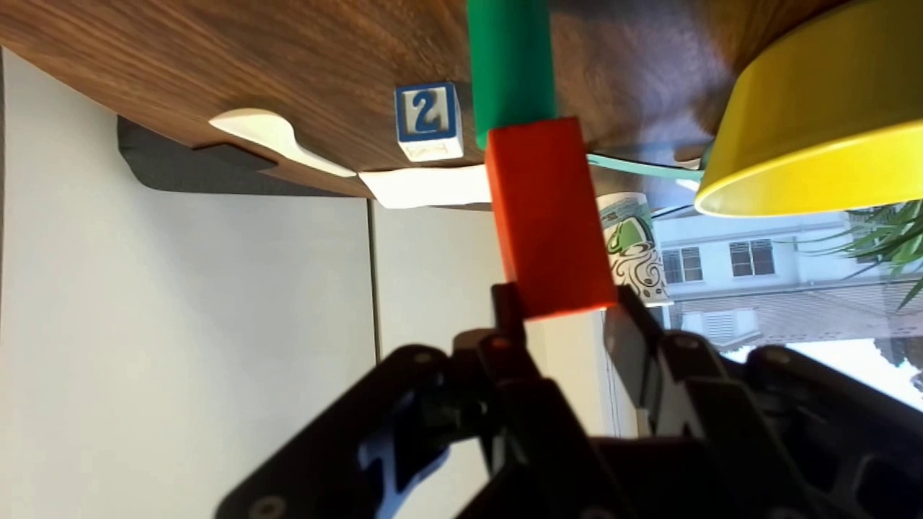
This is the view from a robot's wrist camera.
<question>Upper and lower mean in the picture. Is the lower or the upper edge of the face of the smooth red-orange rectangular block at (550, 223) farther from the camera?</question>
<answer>Upper</answer>
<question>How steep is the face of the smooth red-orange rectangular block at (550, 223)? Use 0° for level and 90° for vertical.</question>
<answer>87°</answer>
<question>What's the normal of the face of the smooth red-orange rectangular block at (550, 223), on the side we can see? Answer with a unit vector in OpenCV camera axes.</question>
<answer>[0.00, -0.18, -0.98]</answer>
